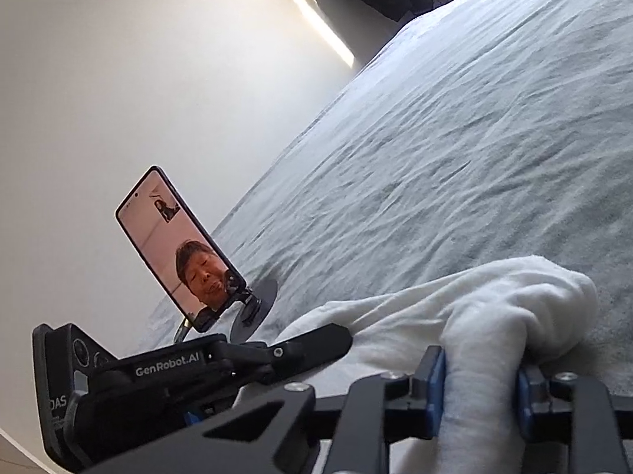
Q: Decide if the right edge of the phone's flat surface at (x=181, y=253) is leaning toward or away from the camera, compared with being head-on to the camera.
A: Toward the camera.
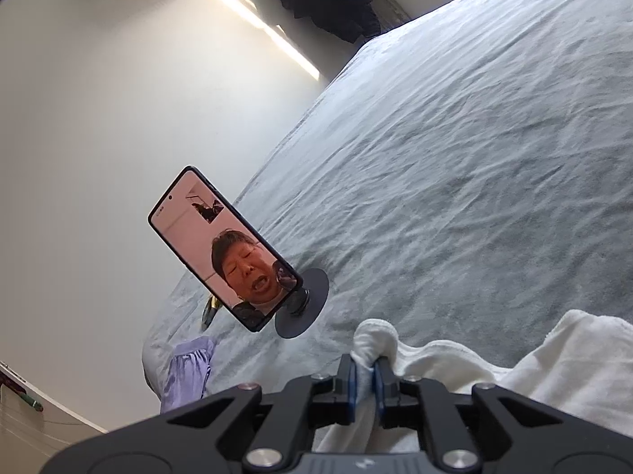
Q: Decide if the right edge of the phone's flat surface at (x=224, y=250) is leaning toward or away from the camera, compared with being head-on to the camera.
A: Toward the camera.
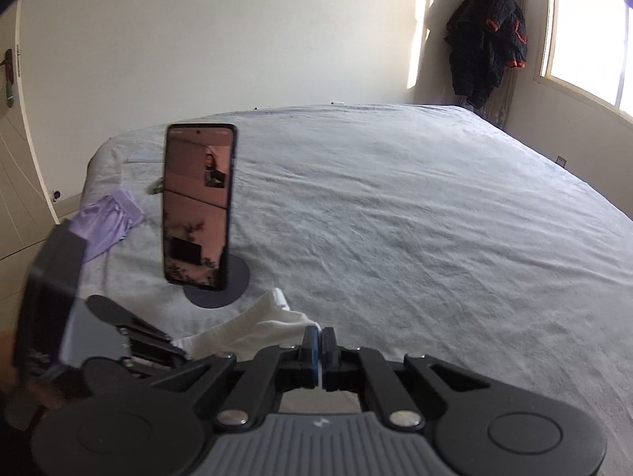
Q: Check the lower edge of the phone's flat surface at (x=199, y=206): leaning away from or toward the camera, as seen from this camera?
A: Away from the camera.
